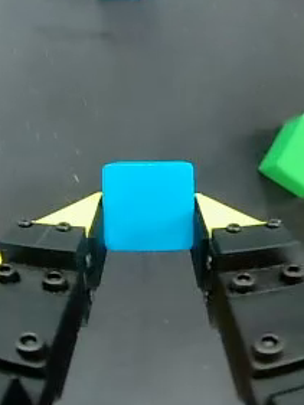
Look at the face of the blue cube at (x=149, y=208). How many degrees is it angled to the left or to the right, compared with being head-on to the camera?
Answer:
3° left
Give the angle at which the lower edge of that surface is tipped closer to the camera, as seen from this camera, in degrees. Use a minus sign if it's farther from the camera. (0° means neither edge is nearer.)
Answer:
-6
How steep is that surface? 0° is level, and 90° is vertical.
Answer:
3°
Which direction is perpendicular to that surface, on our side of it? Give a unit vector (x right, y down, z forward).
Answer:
x=-0.04, y=0.08, z=-1.00
